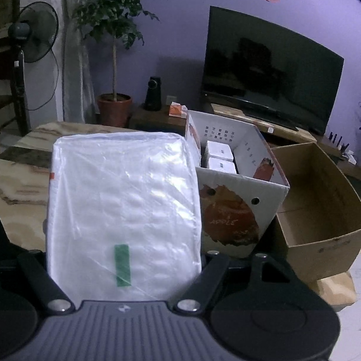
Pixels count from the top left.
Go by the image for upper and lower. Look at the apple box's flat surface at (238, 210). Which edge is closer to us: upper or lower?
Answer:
The upper edge.
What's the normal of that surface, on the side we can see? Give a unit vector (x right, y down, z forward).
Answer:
(-0.05, 0.57, -0.82)
